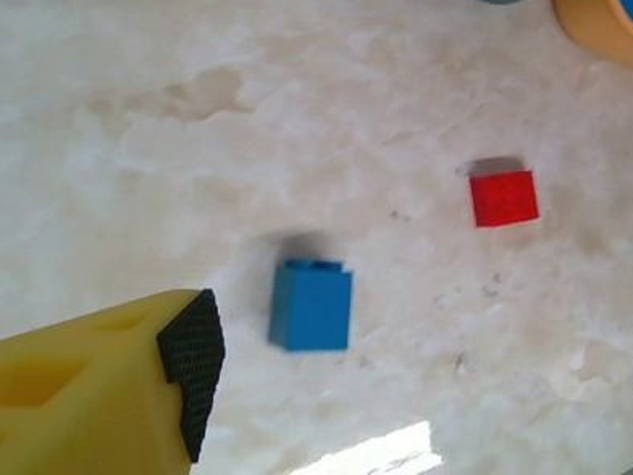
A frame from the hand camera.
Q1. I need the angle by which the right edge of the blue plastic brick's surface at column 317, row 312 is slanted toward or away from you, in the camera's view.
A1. Away by 20°.

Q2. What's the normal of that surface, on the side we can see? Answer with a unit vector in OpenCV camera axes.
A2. (0.33, 0.02, -0.94)

